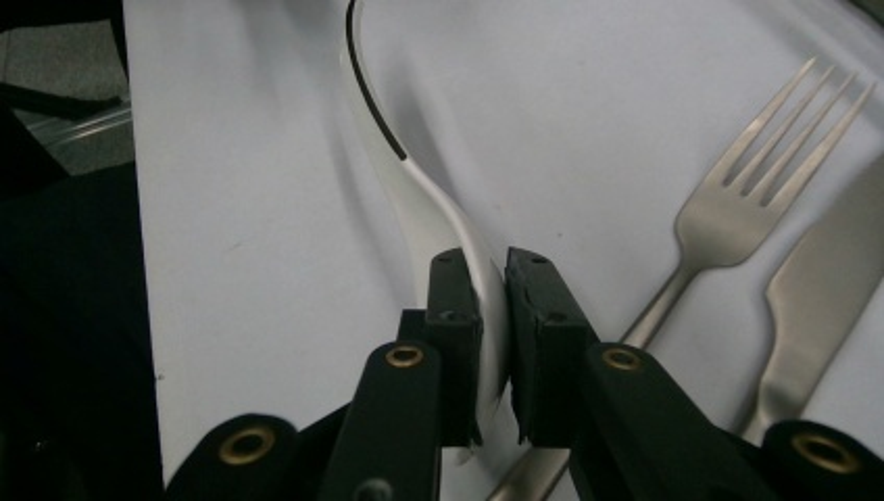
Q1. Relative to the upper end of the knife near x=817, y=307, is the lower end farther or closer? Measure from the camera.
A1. closer

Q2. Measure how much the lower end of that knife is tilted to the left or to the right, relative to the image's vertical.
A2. left by 22°

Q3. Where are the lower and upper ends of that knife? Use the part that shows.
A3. x=761, y=446 and x=878, y=157

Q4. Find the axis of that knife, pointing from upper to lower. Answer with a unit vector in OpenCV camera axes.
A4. (-0.54, 0.80, -0.26)

